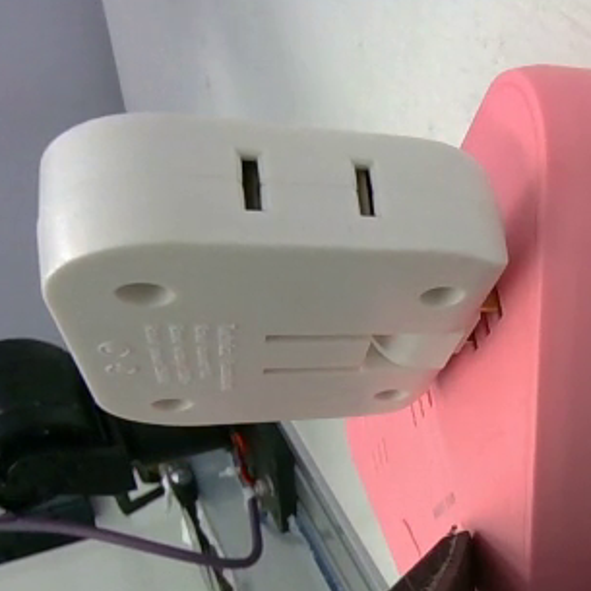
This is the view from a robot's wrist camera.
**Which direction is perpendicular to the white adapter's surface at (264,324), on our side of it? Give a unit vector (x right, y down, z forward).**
[0.08, 0.88, -0.48]

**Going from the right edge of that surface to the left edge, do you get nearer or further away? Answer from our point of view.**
Nearer.

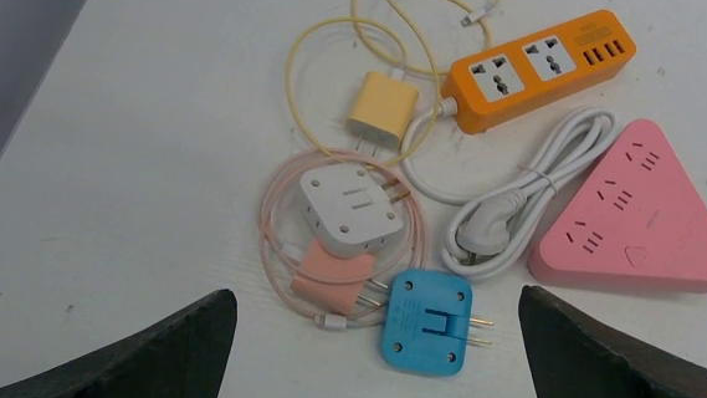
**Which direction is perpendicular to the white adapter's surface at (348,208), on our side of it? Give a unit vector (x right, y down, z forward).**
[0.22, -0.63, -0.75]

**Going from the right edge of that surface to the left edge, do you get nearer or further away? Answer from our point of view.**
Nearer.

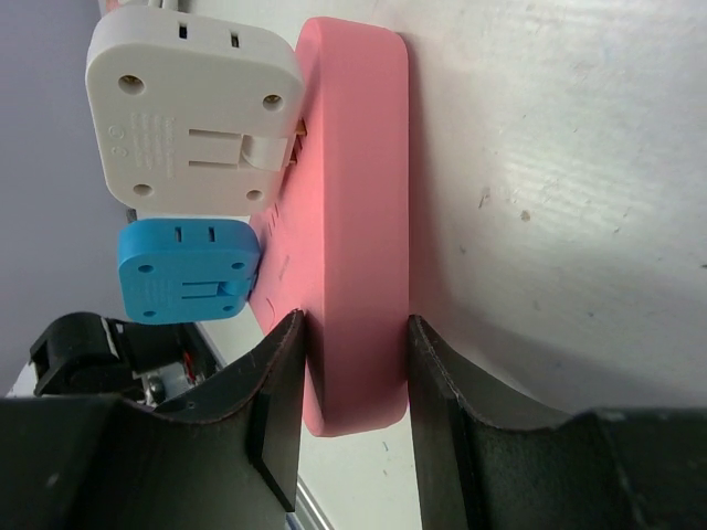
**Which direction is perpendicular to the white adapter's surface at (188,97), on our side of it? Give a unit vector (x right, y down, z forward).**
[0.22, 0.85, -0.48]

